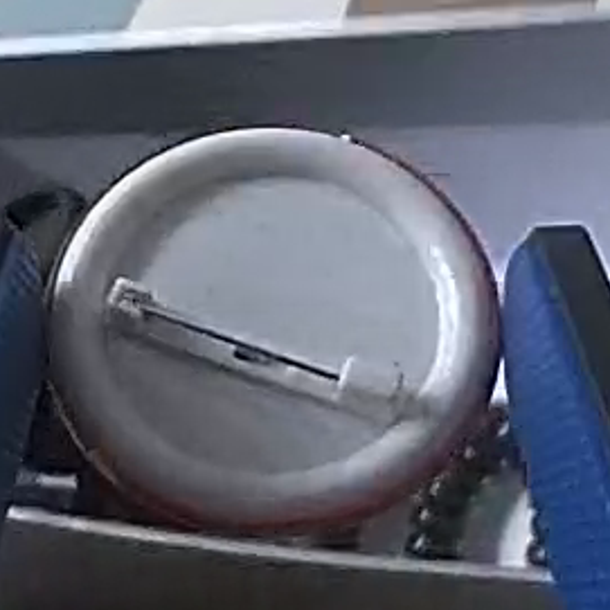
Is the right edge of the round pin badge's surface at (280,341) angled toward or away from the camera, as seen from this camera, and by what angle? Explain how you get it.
Normal (right, down, forward): (-0.02, -0.32, -0.95)
Result: toward the camera by 2°

